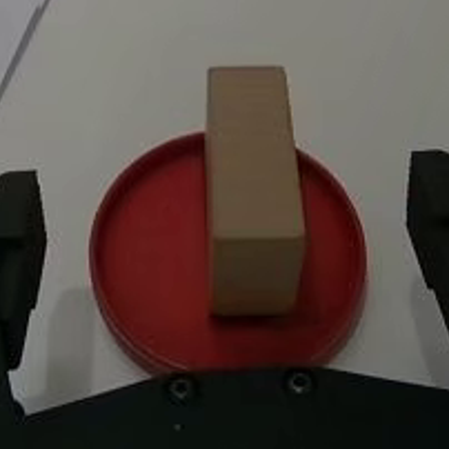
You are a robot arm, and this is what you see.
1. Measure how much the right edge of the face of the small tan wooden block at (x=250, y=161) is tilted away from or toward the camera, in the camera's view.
Away from the camera by 3 degrees
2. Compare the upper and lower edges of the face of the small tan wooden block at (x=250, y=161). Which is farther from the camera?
The upper edge
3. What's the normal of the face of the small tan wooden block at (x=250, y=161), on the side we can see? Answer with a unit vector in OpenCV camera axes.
x=0.02, y=-0.50, z=-0.86
